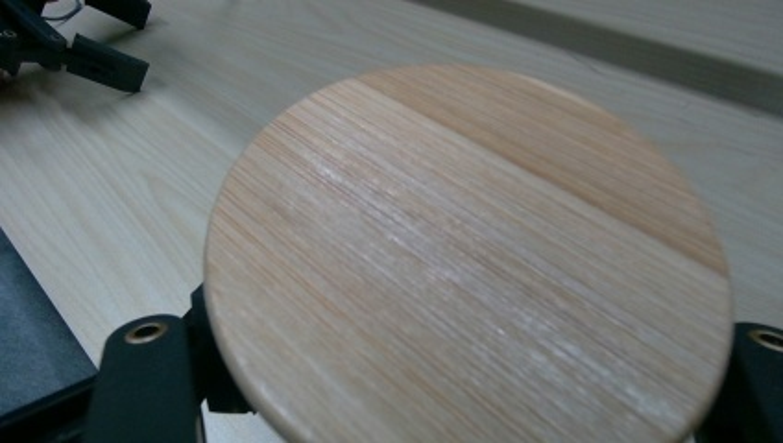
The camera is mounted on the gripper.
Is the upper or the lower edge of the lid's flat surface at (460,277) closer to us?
the lower edge
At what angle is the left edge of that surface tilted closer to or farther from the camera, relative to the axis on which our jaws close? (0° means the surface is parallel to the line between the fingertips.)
farther from the camera by 1°
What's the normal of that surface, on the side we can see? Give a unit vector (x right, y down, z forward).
(-0.01, -0.55, -0.84)
